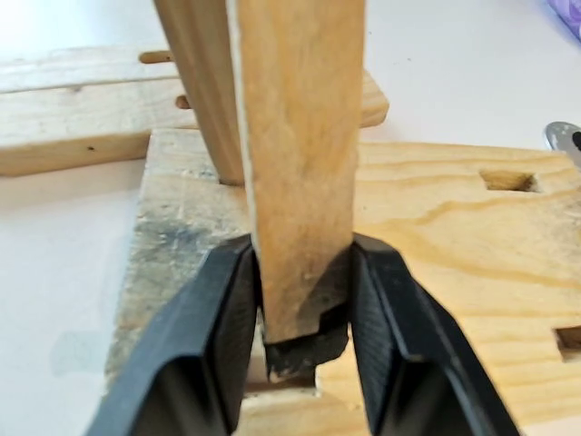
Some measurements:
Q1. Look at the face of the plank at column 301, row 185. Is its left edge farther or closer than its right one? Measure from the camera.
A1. Closer.

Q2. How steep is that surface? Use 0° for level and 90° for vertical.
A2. 43°.

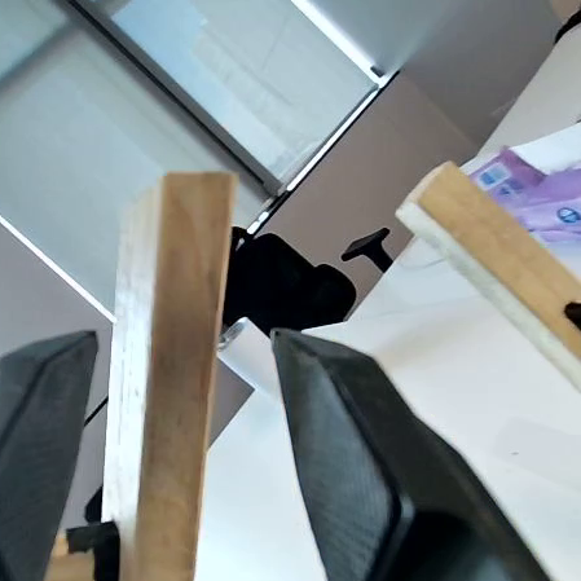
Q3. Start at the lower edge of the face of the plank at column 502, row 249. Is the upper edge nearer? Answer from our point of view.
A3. No.

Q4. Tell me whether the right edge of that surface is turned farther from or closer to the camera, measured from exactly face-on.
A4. Farther from the camera.

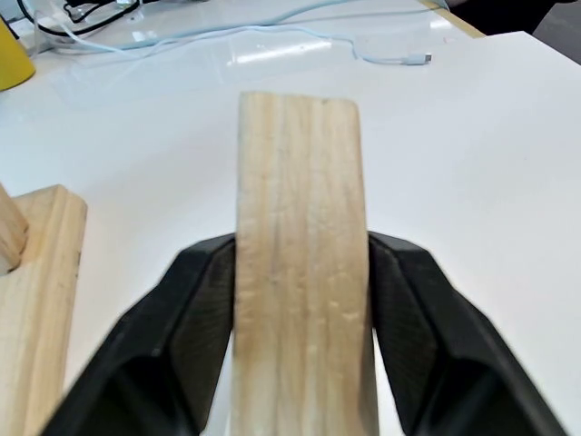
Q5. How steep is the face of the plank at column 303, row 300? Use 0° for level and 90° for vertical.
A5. 23°.

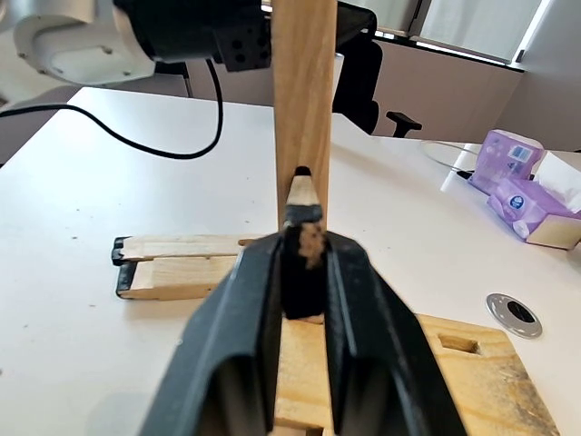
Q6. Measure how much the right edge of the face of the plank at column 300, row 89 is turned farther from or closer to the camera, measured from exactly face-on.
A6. 6° farther from the camera.

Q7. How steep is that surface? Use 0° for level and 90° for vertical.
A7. 71°.

